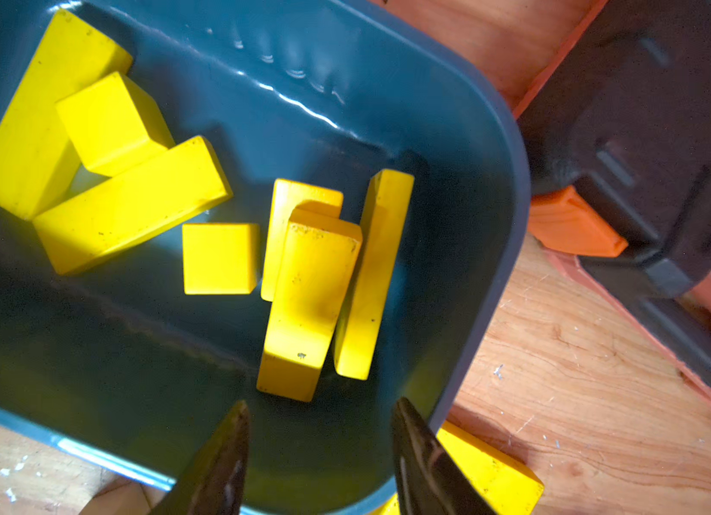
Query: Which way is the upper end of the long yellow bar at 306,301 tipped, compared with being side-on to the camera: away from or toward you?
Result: toward me
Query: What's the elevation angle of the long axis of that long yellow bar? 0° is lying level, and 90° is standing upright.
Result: 17 deg
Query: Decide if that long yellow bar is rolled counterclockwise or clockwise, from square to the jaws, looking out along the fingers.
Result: clockwise
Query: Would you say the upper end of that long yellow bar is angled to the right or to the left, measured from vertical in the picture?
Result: to the right
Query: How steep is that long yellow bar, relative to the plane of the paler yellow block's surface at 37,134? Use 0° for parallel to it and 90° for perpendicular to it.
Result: 16 deg
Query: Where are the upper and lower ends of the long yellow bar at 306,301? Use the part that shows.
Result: 326,215 and 285,397
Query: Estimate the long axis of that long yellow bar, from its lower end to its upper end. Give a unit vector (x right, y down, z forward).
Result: x=0.27, y=-0.90, z=-0.33
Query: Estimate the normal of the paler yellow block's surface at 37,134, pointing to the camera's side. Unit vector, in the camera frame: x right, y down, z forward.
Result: x=0.21, y=0.11, z=-0.97
